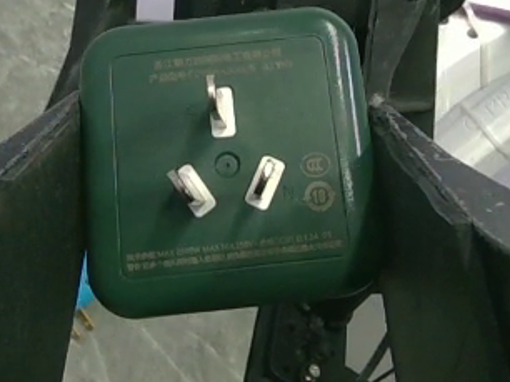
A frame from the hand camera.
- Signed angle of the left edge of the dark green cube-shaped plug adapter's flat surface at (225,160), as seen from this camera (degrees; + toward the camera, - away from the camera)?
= -4
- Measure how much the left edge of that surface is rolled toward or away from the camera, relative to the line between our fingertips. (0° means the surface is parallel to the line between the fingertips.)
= 0 deg
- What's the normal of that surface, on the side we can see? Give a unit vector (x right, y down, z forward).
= x=-0.02, y=0.01, z=-1.00
